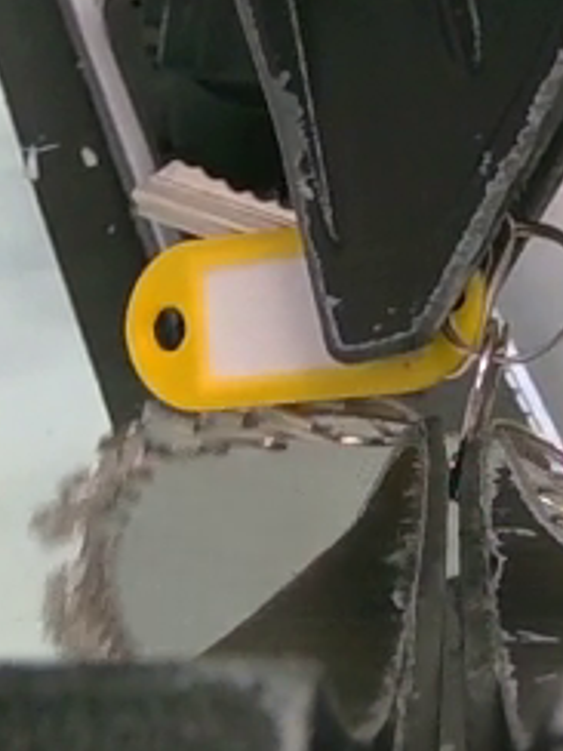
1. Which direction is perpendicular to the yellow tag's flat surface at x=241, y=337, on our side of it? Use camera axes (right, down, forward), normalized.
x=-0.48, y=0.10, z=-0.87
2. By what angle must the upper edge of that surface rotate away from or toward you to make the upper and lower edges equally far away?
turn it away from me by 5°
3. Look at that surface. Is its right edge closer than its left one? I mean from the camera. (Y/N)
Y
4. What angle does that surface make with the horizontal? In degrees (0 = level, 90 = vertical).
51°
